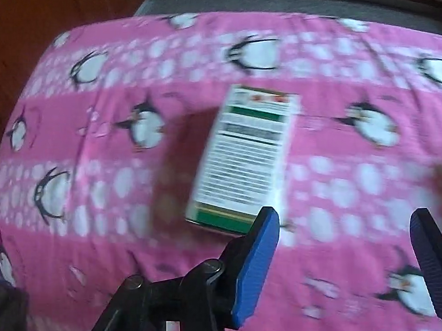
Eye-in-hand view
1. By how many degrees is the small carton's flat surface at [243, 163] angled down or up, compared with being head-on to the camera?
23° up
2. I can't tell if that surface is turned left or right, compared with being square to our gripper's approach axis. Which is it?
right
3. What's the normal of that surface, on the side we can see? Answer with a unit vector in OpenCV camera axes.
[-0.19, -0.38, -0.90]
